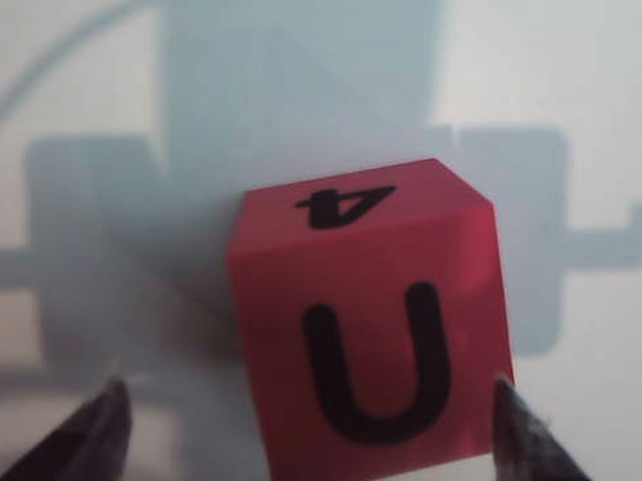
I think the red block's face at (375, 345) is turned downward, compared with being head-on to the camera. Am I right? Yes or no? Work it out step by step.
Normal (right, down, forward): (0.05, 0.28, -0.96)
Result: yes
